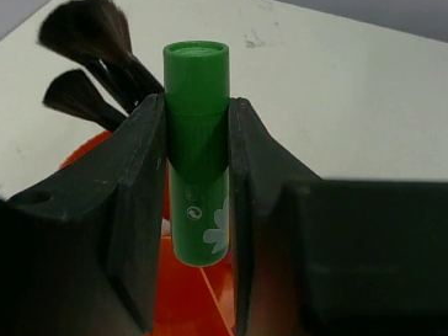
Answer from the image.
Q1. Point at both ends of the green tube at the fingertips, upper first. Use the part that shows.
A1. <193, 42> and <202, 266>

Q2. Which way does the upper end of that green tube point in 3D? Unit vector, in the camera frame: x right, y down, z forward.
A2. x=-0.02, y=-0.89, z=-0.45

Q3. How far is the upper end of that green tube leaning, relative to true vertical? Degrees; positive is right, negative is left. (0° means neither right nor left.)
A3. -6

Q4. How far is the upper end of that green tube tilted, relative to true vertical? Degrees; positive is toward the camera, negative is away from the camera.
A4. -25

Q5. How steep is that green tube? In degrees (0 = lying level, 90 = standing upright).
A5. 65°.

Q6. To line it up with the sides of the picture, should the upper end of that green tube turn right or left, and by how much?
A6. Turn it 2° right.

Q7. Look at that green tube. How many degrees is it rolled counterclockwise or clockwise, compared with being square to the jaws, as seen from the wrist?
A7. 1° counterclockwise.

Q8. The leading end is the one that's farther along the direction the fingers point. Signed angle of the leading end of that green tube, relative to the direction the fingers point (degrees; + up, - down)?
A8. 53

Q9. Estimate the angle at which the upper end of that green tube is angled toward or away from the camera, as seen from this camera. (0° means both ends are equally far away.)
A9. 26° toward.

